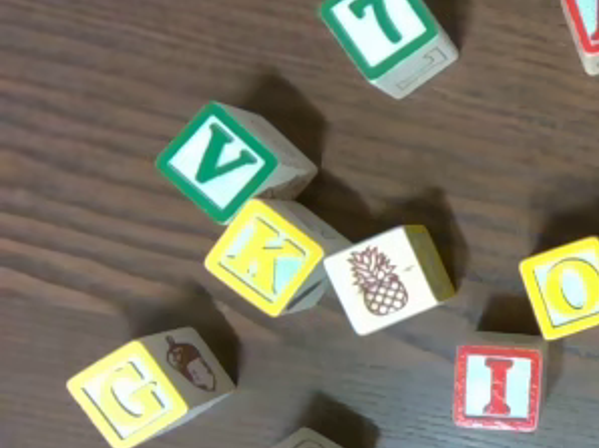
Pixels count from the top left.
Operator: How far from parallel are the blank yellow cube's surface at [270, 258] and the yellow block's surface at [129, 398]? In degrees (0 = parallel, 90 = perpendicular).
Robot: 1 degree
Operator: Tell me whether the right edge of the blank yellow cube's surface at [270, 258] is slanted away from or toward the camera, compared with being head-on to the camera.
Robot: Toward
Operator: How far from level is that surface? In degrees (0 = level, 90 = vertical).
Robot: 1 degree
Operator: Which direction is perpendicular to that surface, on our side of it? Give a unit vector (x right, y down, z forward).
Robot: (-0.41, 0.02, -0.91)
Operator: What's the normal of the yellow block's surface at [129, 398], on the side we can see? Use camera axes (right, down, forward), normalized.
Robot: (-0.41, 0.01, -0.91)
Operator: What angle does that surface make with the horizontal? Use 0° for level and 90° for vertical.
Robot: 0 degrees
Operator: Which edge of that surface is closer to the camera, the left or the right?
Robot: Right
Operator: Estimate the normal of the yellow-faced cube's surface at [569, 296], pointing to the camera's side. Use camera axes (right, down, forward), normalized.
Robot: (-0.40, 0.01, -0.92)
